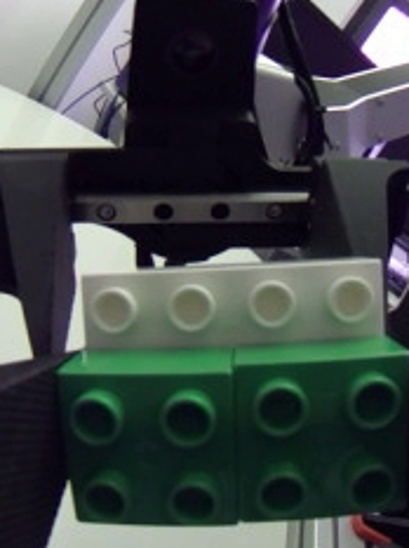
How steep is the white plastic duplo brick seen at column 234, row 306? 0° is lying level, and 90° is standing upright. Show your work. Ends: right column 384, row 295; left column 84, row 313
Axis, left to right (right, down, forward): x=1.00, y=-0.05, z=-0.03
Up: x=0.53, y=-0.76, z=-0.36
Result: 36 degrees
